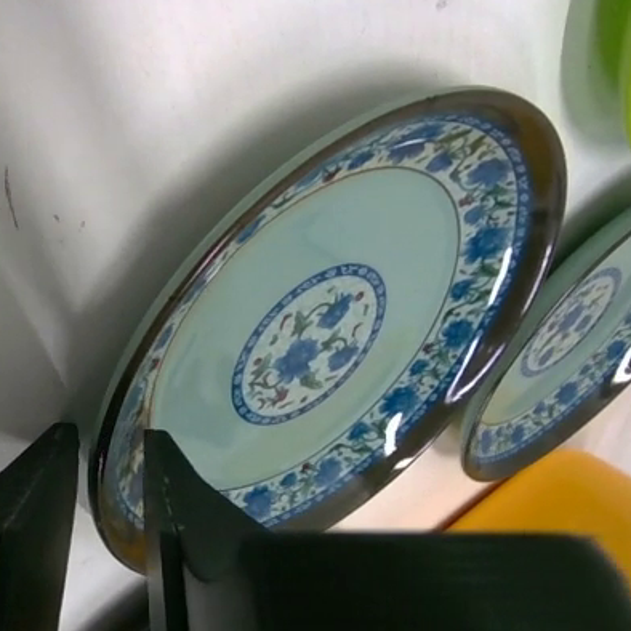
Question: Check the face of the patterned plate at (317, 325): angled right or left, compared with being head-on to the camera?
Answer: Right.

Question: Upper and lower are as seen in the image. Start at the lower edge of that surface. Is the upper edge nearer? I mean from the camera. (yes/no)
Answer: Yes.

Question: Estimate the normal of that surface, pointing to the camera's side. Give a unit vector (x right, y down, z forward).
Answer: (0.64, 0.54, -0.55)

